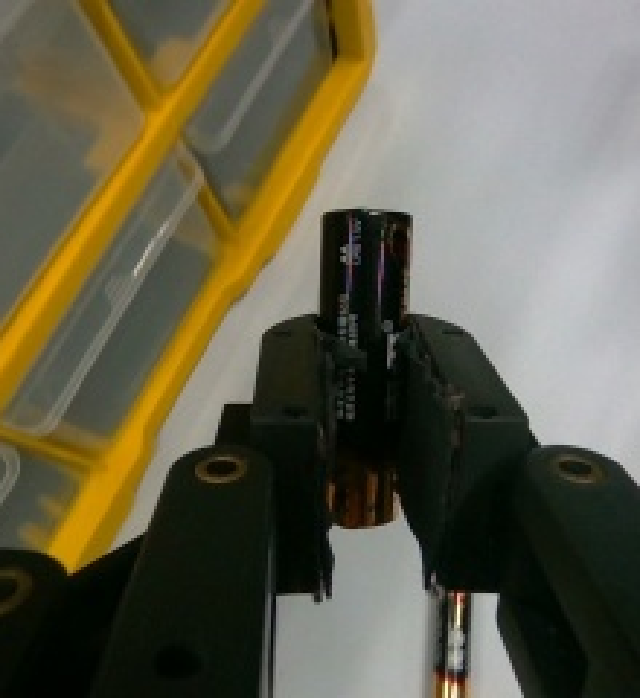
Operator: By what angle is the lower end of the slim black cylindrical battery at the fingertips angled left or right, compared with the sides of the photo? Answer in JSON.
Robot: {"direction": "right", "degrees": 1}
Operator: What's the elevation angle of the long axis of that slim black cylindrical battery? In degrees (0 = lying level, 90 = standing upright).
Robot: 36 degrees.
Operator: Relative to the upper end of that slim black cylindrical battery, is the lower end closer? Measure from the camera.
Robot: No.
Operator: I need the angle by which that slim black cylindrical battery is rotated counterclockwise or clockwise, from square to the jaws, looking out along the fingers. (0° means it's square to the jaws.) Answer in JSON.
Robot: {"direction": "counterclockwise", "degrees": 2}
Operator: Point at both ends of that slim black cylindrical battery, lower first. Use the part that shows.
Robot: (367, 525) and (363, 210)
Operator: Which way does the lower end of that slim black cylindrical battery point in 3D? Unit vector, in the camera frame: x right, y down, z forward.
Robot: (0.03, 0.96, 0.29)
